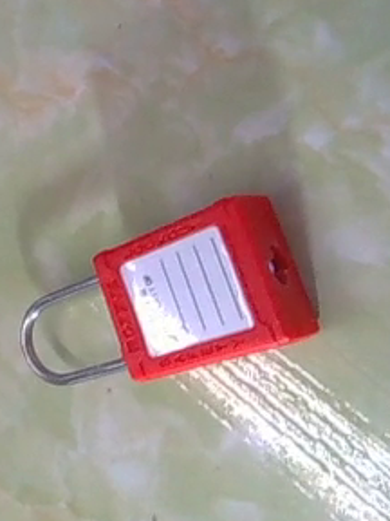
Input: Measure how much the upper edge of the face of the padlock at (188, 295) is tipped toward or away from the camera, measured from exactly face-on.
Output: 5° toward
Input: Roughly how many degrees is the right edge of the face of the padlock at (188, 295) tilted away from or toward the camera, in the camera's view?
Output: 27° toward
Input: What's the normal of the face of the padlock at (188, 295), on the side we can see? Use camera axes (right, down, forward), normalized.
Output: [-0.45, 0.04, -0.89]
